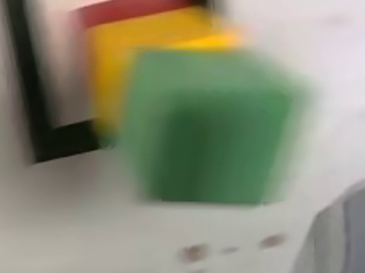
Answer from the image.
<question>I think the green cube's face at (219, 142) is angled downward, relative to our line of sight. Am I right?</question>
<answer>yes</answer>
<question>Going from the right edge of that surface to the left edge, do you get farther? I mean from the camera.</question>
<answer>no</answer>
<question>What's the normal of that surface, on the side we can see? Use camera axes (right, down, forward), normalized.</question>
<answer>(0.24, 0.45, -0.86)</answer>
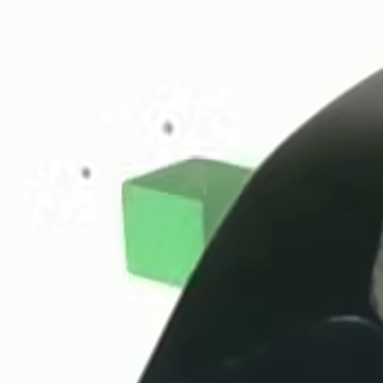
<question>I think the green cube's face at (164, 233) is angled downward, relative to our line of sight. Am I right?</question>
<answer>yes</answer>
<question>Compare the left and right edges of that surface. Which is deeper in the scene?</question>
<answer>left</answer>
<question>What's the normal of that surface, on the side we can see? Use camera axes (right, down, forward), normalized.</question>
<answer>(-0.65, 0.24, -0.72)</answer>
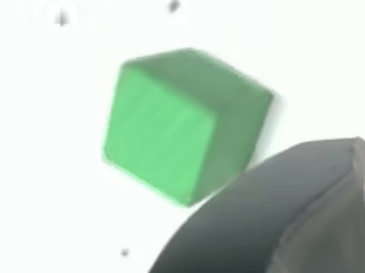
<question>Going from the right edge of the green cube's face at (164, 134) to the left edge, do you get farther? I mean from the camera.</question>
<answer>yes</answer>
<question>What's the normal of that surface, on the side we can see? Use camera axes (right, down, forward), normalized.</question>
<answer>(-0.57, 0.24, -0.78)</answer>
